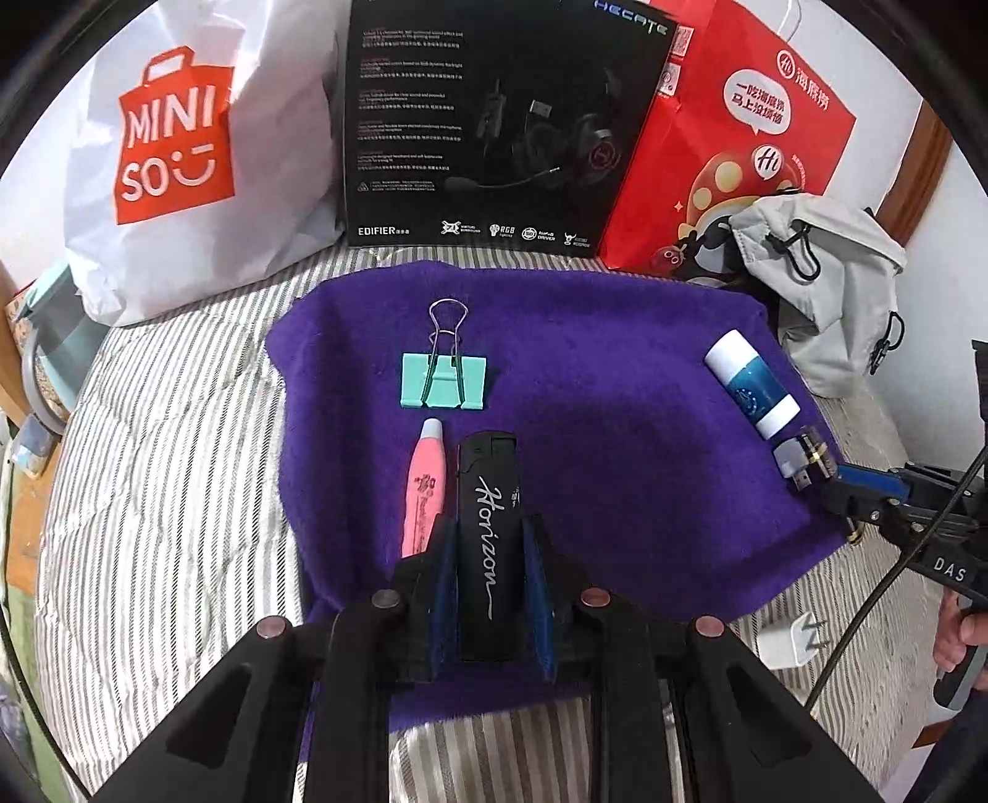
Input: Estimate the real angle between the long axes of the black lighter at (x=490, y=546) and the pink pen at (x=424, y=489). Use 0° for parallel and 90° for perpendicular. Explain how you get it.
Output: Ends: upper (x=490, y=431); lower (x=491, y=660)
Axis, lower to upper (right, down, forward): (-0.01, -0.82, 0.57)
Other ends: upper (x=435, y=418); lower (x=415, y=559)
Other axis, lower to upper: (0.05, -0.80, 0.60)
Result: 4 degrees
